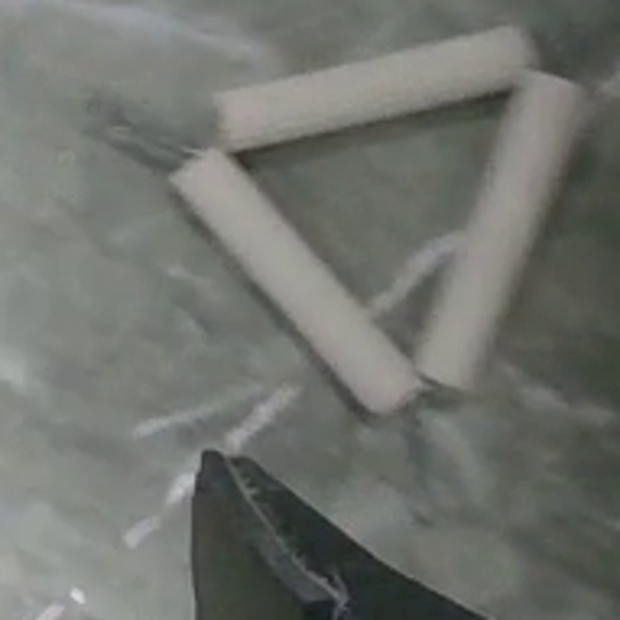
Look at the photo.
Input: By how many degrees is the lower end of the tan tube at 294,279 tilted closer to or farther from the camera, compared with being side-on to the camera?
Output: farther by 9°
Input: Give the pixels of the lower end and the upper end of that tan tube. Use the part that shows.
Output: 400,403 and 190,159
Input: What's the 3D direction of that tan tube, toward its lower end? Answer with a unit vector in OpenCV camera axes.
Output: [0.63, 0.75, 0.18]
